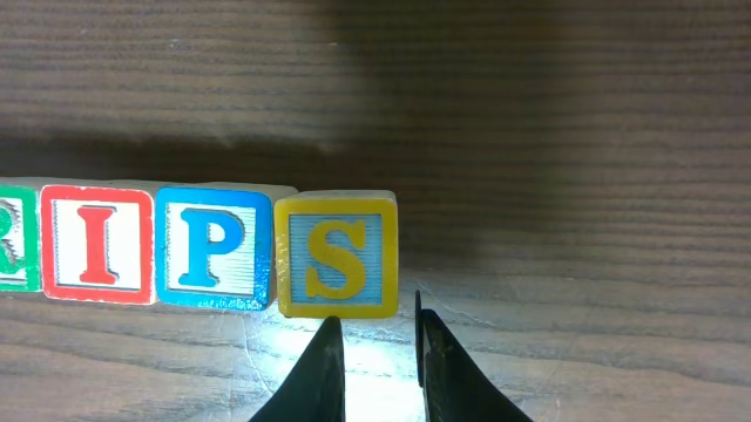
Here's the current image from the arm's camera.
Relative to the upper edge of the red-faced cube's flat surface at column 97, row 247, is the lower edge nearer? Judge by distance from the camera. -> No.
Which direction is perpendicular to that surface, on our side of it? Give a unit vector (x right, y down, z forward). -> [-0.03, 0.11, -0.99]
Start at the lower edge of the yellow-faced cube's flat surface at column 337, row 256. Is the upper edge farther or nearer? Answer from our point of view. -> Nearer.
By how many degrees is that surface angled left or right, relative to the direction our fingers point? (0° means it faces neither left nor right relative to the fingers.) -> Left by 2 deg.
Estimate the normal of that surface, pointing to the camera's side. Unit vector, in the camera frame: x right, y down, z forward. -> [-0.02, 0.12, -0.99]
